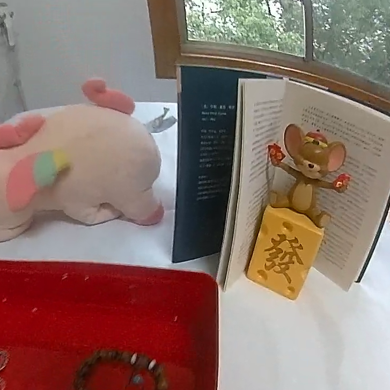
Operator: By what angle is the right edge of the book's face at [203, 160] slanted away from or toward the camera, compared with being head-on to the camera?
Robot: 29° away from the camera
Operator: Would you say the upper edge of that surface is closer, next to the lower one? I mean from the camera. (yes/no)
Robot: yes
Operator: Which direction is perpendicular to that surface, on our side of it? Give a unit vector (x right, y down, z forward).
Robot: (0.43, 0.44, -0.79)
